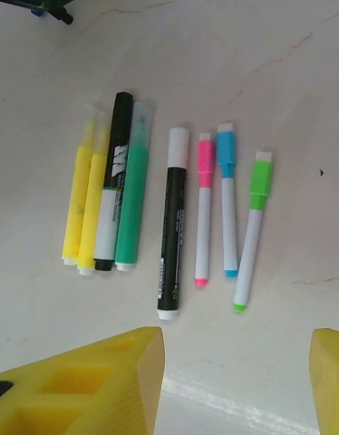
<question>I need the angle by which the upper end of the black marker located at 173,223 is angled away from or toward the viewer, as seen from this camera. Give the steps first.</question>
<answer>Ends: upper 179,127; lower 166,319
Axis, lower to upper (right, down, forward): [0.07, -0.99, 0.10]
Result: Away by 5°.</answer>
